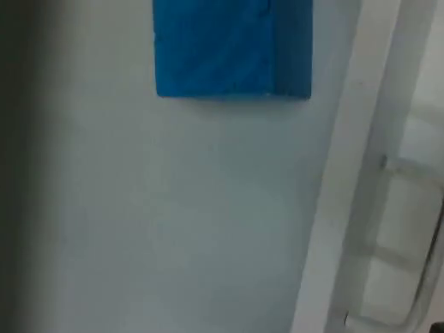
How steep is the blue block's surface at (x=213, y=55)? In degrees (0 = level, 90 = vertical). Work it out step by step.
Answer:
Normal (right, down, forward): x=-0.43, y=0.05, z=-0.90
Up: x=-0.58, y=0.03, z=-0.81
Result: 10 degrees
